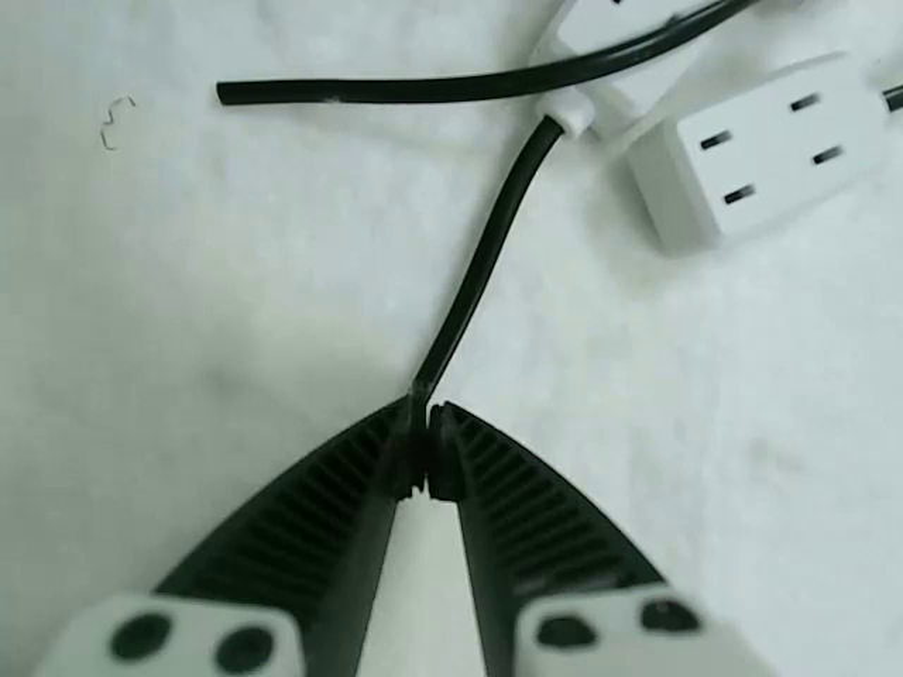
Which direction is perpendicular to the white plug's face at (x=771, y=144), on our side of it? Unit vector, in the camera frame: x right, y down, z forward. (0.11, -0.05, -0.99)
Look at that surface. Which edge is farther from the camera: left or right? Right
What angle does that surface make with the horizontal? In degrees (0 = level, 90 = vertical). 1°
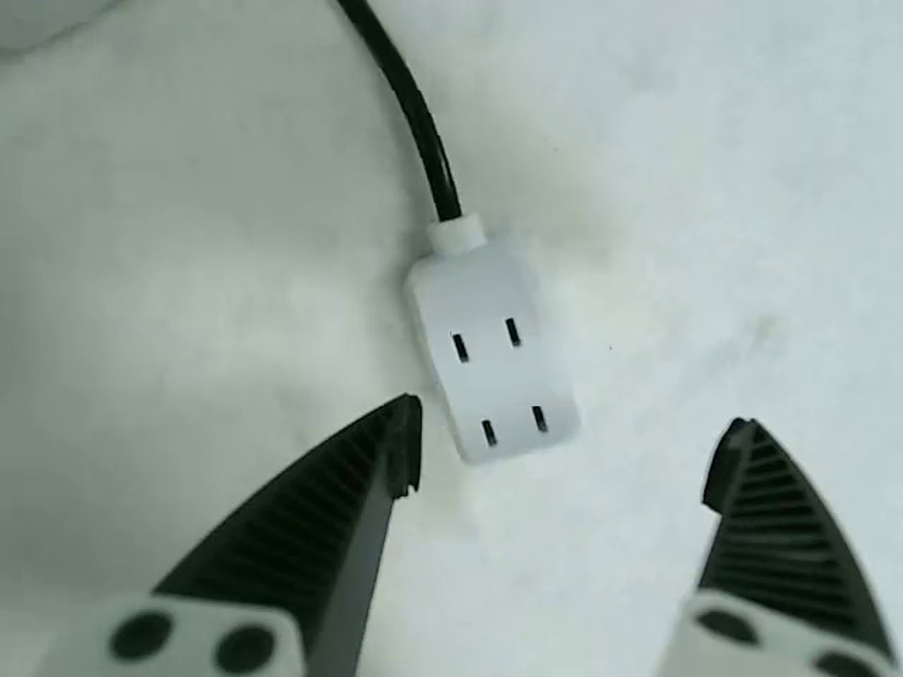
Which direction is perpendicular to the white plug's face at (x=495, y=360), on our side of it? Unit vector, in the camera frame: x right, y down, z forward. (0.01, 0.31, -0.95)
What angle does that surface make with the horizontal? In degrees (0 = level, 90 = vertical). 4°
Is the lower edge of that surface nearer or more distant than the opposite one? More distant
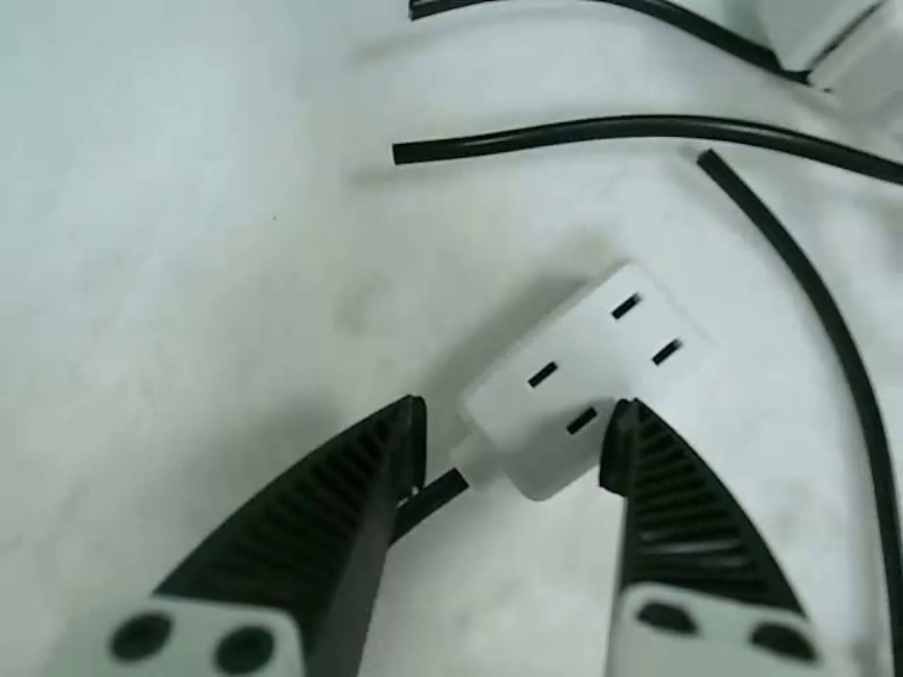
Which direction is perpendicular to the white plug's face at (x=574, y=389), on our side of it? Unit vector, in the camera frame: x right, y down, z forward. (-0.07, -0.13, -0.99)
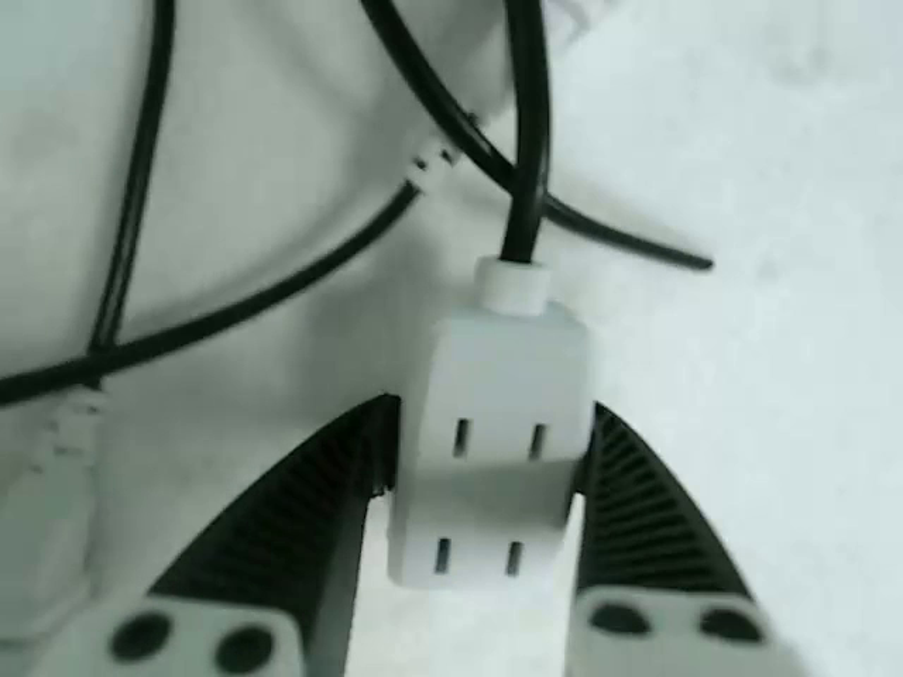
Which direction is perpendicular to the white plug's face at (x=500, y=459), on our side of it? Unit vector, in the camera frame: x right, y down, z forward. (0.10, 0.24, -0.96)
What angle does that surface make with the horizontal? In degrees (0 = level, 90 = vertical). 7°
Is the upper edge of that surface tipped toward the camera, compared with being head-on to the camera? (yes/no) Yes
